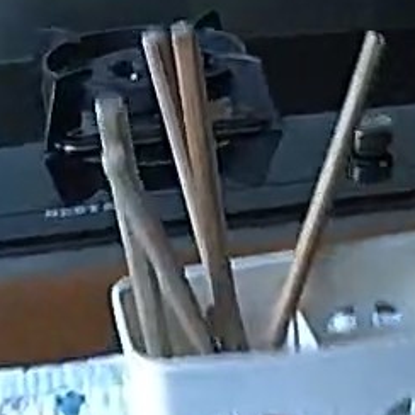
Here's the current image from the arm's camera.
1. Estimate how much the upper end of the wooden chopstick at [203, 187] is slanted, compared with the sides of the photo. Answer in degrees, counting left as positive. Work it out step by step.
Ends: upper [176, 21]; lower [230, 352]
Result: 9
